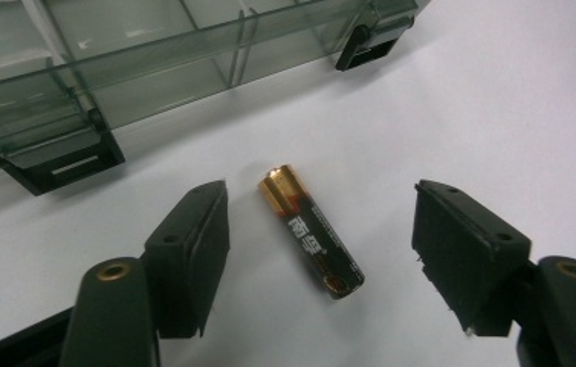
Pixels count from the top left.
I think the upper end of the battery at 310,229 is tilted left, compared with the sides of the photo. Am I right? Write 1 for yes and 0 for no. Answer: 1
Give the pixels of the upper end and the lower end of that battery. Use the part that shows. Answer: 271,170 and 351,292
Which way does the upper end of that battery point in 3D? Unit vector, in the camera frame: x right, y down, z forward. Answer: [-0.55, -0.83, 0.08]
